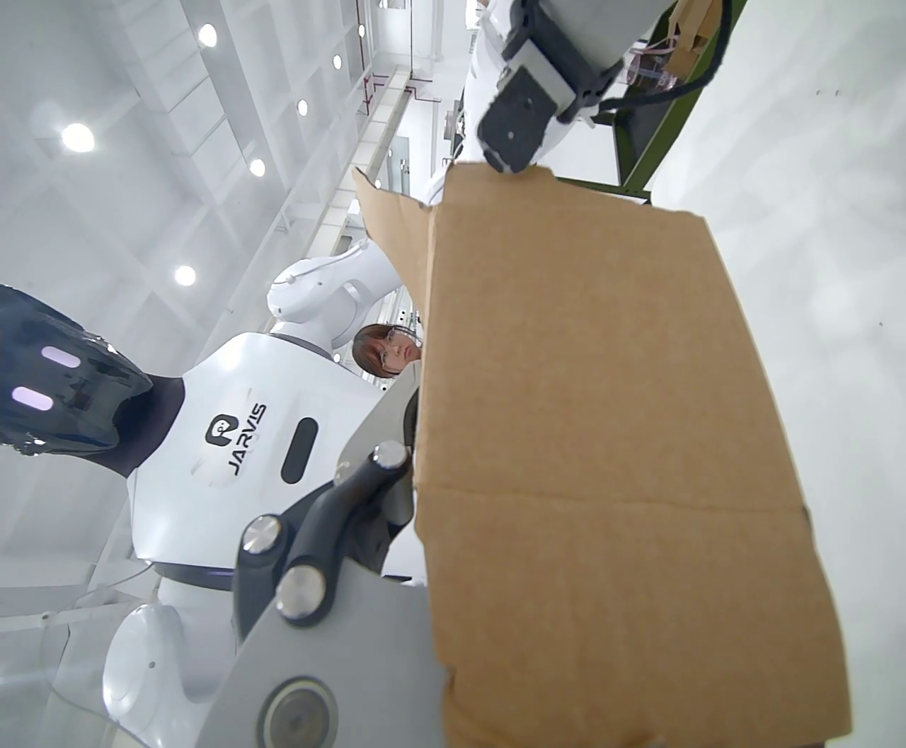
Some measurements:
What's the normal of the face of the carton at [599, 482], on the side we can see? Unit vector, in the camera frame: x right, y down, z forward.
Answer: [0.01, -0.46, -0.89]
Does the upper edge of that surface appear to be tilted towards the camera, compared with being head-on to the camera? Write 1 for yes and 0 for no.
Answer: 0
